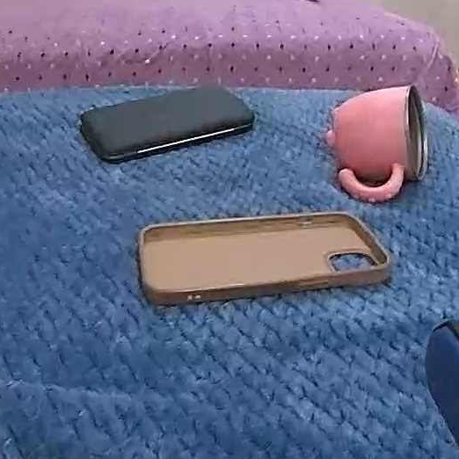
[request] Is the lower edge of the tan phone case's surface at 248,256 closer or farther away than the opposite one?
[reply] closer
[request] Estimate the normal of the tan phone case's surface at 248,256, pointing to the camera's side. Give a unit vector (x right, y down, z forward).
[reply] (0.04, -0.85, -0.52)
